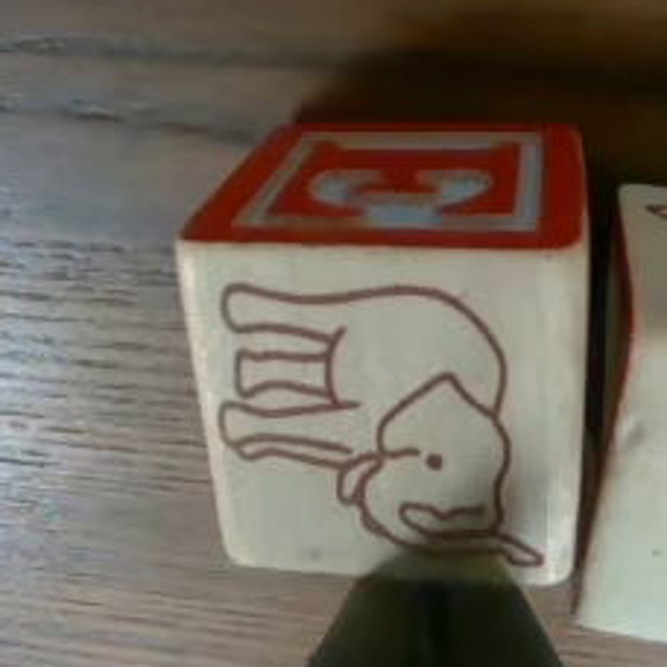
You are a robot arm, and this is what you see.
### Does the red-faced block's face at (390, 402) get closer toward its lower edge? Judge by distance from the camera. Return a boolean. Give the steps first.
Normal (right, down, forward): (-0.21, 0.48, -0.85)
Result: false

